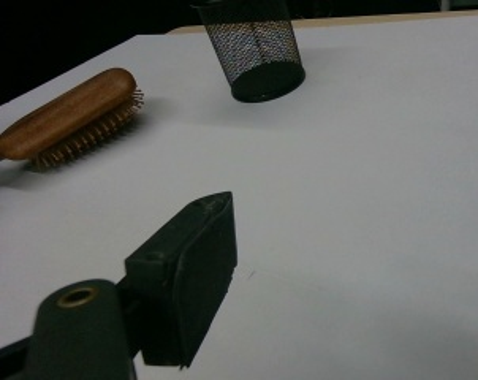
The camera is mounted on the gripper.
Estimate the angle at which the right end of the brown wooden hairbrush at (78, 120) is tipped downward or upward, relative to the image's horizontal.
34 degrees upward
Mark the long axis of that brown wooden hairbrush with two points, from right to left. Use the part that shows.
(136, 80) and (10, 166)
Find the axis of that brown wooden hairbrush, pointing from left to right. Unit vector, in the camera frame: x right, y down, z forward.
x=0.75, y=-0.66, z=0.05
